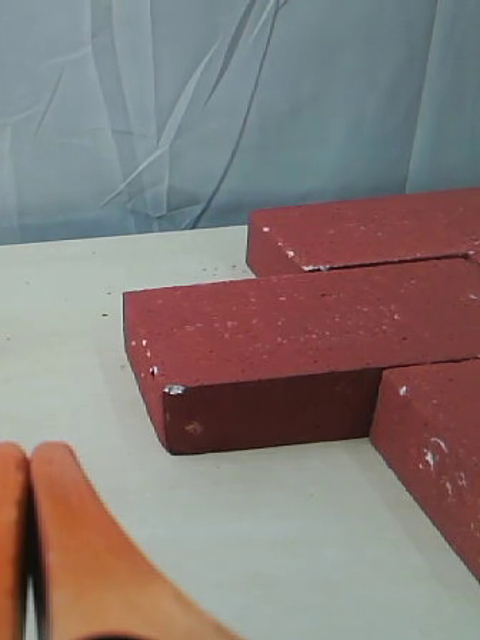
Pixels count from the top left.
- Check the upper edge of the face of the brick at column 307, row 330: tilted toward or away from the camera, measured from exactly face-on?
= away
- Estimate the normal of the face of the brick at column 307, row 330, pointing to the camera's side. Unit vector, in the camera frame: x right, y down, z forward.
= (0.04, -0.87, -0.49)
